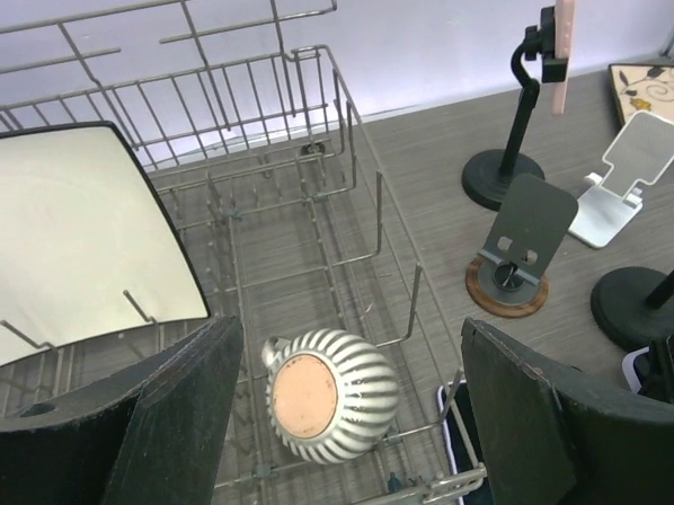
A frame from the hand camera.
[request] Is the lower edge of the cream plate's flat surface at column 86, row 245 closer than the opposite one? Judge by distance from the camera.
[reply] no
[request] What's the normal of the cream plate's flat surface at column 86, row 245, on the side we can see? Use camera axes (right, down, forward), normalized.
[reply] (0.21, 0.65, -0.73)
